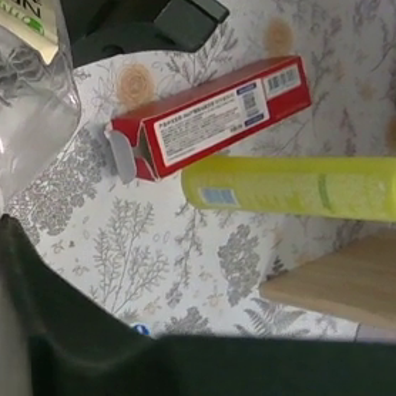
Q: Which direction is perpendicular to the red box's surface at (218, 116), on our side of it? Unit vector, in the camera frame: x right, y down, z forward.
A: x=0.71, y=0.06, z=-0.71
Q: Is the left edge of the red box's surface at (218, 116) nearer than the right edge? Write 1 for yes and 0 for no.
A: 1
